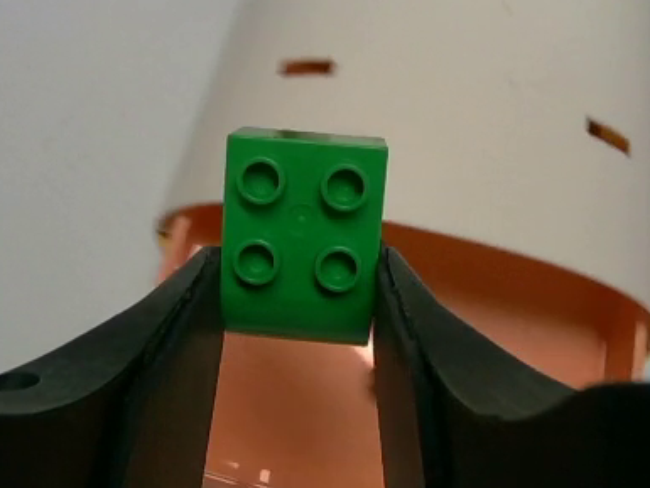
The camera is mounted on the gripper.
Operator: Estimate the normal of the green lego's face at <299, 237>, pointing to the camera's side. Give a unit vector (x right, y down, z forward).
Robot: x=-0.04, y=0.12, z=-0.99
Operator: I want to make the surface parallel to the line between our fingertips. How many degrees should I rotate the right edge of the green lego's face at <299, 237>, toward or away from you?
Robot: Turn it away from me by 2°.
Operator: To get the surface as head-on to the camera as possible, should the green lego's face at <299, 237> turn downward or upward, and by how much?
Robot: Turn it upward by 6°.
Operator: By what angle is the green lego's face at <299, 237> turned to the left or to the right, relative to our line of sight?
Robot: To the left by 4°.
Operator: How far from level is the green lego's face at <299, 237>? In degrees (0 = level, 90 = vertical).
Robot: 23°.
